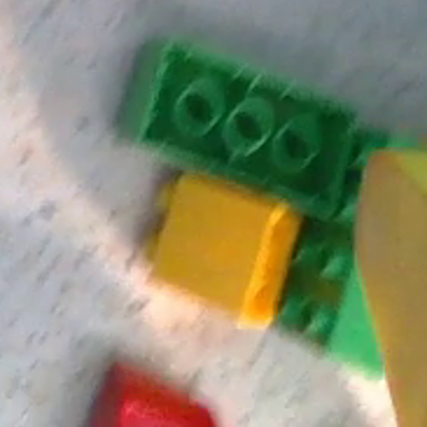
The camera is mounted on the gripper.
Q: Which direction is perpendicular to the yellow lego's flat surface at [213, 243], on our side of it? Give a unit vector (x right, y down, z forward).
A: x=-0.30, y=-0.11, z=-0.95
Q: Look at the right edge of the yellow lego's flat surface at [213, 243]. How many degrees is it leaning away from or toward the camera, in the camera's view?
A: toward by 18 degrees
